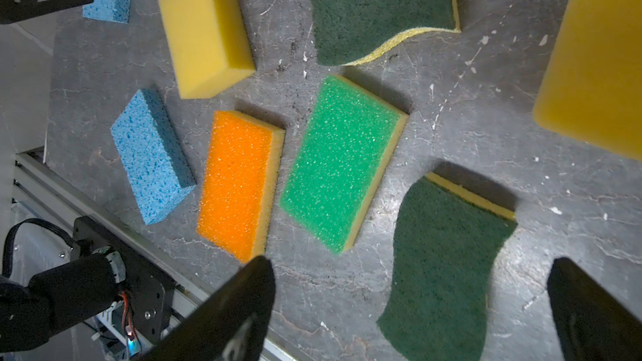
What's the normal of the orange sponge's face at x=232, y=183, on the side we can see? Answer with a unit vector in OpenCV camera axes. [-0.61, 0.22, -0.76]
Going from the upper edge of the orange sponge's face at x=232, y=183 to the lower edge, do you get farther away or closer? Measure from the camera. farther away
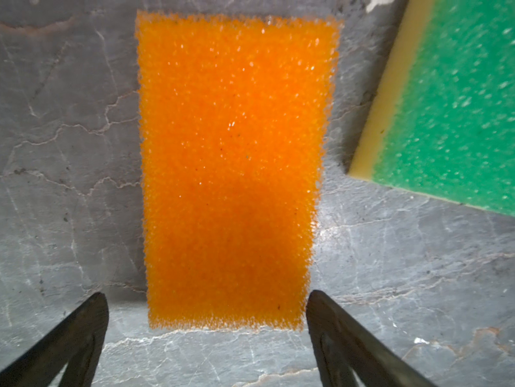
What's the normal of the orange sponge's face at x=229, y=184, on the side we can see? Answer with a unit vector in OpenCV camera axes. [0.26, 0.23, -0.94]
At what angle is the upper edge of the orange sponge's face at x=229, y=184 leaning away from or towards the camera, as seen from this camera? towards by 11 degrees
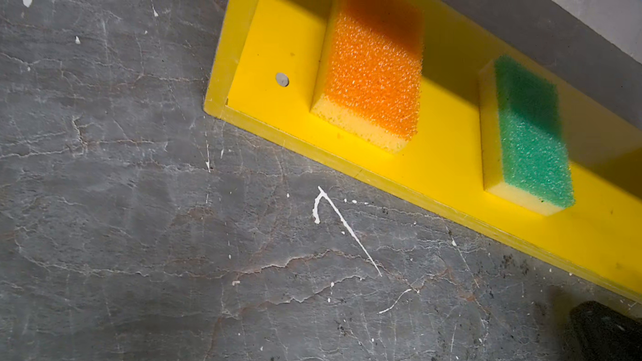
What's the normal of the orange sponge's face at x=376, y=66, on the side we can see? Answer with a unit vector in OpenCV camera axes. [0.49, -0.42, -0.76]
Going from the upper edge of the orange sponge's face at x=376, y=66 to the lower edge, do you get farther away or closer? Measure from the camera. closer
